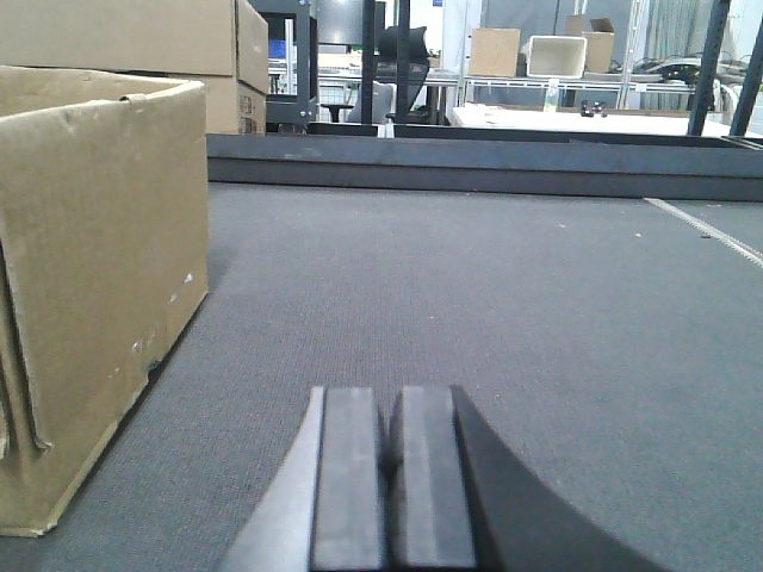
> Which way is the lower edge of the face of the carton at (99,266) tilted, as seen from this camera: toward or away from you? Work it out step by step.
Normal (right, down, forward): (1.00, 0.08, 0.03)
Result: Away.
